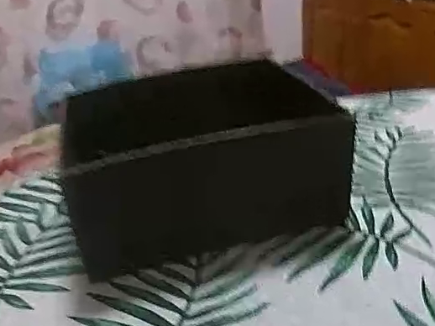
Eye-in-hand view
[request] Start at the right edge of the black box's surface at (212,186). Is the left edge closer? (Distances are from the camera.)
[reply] Yes
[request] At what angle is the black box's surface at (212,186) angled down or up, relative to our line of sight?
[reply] Down by 27 degrees
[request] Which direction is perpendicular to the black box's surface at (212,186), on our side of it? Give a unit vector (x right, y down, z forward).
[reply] x=0.25, y=0.41, z=-0.88
